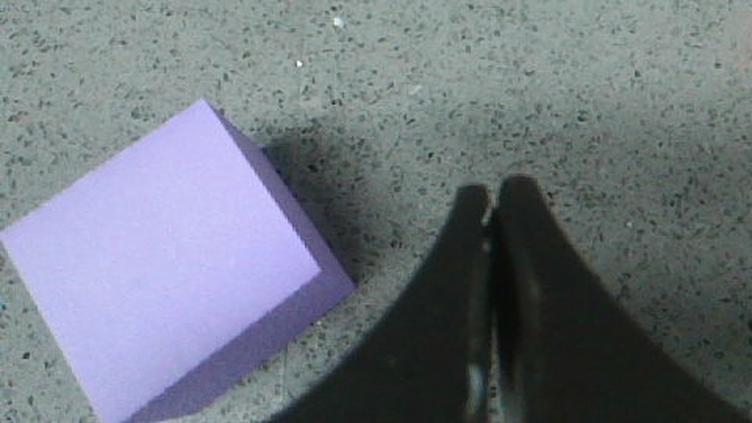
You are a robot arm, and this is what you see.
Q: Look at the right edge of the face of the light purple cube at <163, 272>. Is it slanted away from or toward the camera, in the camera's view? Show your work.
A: Normal (right, down, forward): [-0.12, -0.14, -0.98]
Result: Toward the camera
